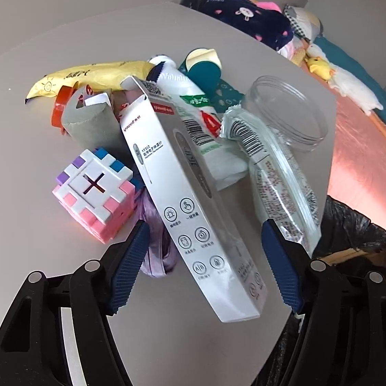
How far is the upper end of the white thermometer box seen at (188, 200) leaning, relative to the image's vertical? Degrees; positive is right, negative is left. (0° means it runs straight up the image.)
-26
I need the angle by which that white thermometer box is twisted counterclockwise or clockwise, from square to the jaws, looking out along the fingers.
28 degrees counterclockwise
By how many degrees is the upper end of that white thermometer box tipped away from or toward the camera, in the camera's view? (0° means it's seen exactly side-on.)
4 degrees away from the camera
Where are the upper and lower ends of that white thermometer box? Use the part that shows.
(132, 75) and (250, 320)
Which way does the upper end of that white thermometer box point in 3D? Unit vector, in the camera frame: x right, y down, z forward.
[-0.43, -0.90, 0.07]
